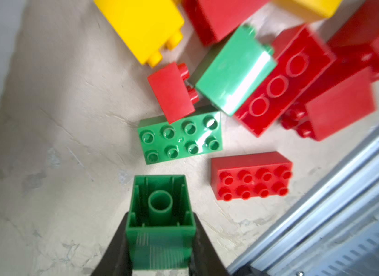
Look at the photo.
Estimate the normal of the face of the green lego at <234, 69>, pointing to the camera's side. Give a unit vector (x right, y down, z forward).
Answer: [0.15, 0.38, -0.91]
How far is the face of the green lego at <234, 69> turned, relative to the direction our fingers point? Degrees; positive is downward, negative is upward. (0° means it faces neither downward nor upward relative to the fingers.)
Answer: -6
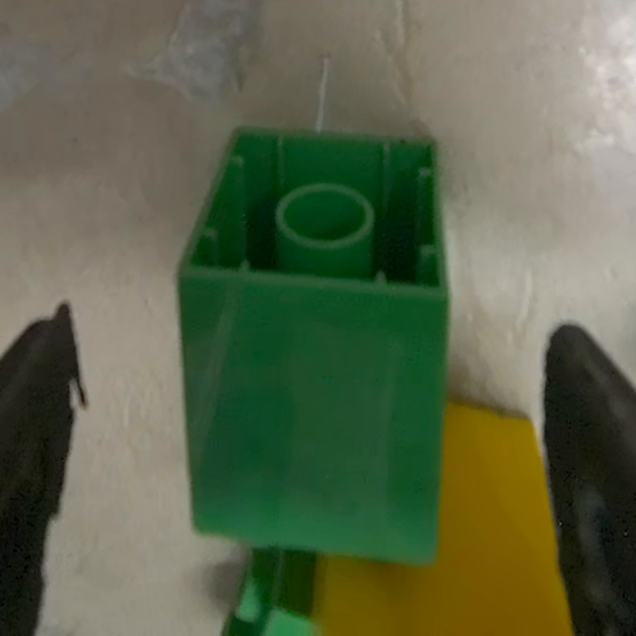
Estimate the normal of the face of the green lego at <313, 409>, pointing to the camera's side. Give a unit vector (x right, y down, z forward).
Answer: [-0.12, 0.62, -0.78]
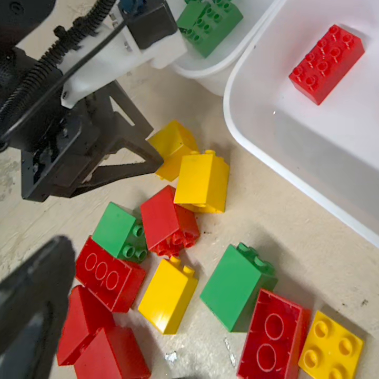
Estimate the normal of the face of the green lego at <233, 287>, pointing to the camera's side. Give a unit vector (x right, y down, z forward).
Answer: [-0.55, -0.29, -0.78]
